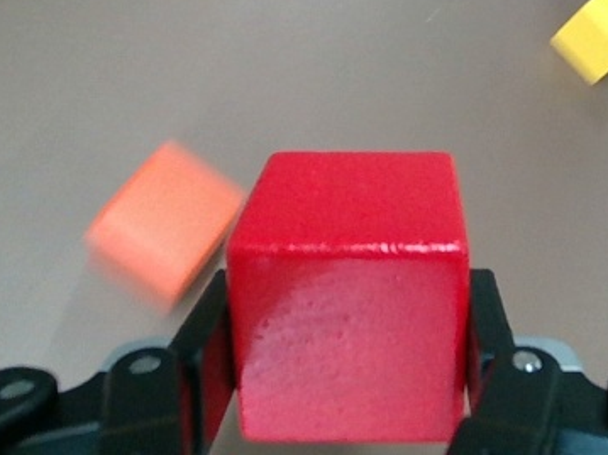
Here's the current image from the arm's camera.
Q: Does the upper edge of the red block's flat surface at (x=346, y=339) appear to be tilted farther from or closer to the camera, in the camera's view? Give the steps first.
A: Normal (right, down, forward): (-0.13, 0.45, -0.89)
Result: Closer.
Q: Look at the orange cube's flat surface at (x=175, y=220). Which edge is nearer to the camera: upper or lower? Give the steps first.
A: Normal (right, down, forward): (0.24, -0.30, -0.92)
Result: Lower.
